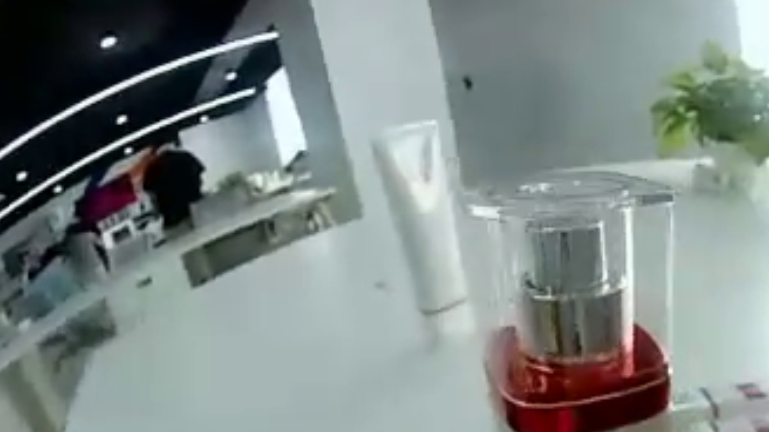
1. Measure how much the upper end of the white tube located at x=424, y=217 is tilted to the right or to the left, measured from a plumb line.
Left by 2 degrees
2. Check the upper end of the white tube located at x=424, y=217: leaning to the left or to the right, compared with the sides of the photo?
Left
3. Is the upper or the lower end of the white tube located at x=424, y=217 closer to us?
Upper
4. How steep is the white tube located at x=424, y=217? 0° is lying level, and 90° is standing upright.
88 degrees
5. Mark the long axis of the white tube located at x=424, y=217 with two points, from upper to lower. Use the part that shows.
x=400, y=126 and x=447, y=310
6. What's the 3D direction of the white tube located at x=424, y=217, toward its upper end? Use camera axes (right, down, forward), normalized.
(-0.27, -0.96, -0.12)
